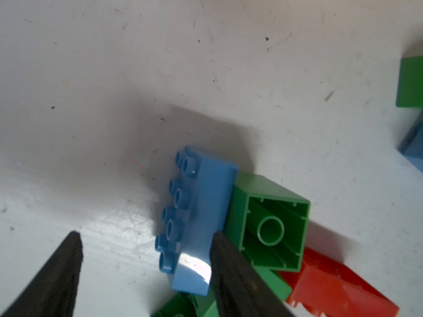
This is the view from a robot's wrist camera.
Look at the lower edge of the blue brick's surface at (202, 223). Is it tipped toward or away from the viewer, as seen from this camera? away
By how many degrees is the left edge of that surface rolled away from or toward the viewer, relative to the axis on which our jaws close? toward by 3 deg
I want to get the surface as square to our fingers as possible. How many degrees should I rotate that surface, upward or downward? turn it down by 24 deg
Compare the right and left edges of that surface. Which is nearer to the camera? left
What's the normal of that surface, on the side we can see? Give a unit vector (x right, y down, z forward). [0.33, 0.21, -0.92]
